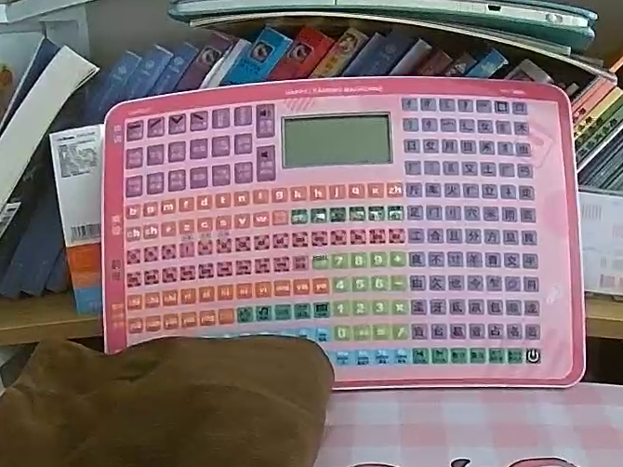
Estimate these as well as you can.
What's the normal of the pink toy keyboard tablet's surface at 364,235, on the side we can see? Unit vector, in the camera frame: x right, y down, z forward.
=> (-0.07, -0.21, -0.98)
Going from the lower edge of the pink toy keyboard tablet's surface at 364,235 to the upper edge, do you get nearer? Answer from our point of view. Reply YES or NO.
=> NO
